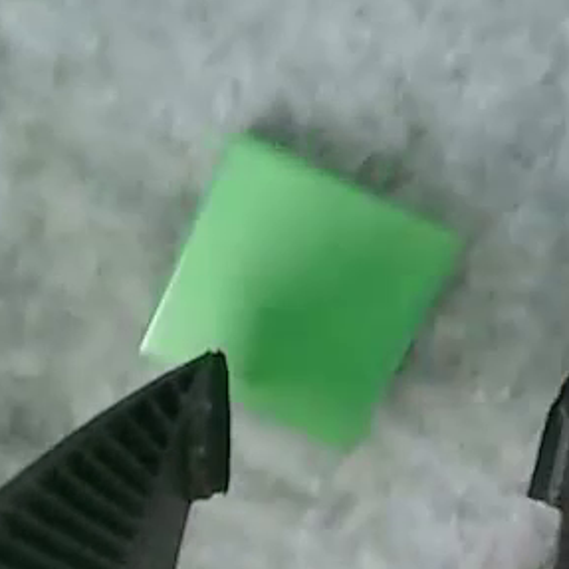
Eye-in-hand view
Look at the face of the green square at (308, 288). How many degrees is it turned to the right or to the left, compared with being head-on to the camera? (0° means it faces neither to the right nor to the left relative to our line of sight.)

3° left

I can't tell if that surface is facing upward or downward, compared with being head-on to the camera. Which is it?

down

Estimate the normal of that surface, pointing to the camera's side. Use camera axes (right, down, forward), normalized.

(-0.07, 0.23, -0.97)

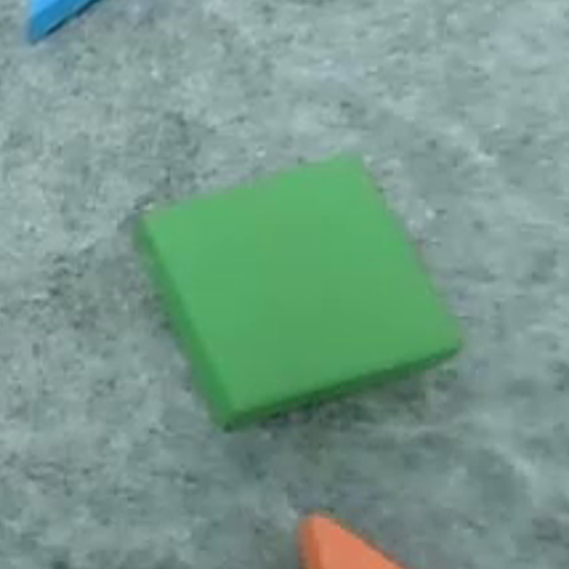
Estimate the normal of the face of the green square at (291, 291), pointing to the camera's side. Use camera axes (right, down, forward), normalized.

(0.20, -0.45, -0.87)

